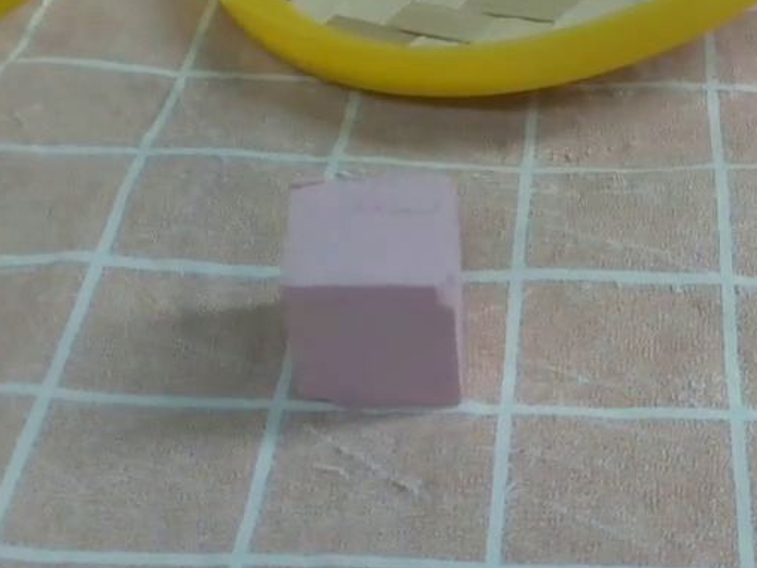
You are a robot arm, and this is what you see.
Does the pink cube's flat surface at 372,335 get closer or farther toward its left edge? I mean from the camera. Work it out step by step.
Normal (right, down, forward): (-0.11, 0.68, -0.73)
Result: Farther
